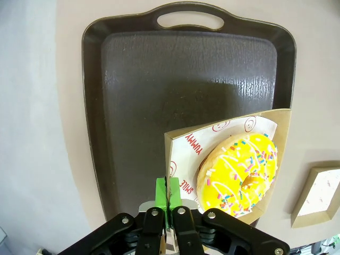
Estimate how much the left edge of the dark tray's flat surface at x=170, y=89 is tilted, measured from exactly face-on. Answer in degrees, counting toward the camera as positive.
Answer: -5
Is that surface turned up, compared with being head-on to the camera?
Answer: No.
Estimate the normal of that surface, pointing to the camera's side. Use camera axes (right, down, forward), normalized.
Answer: (-0.09, 0.34, -0.94)
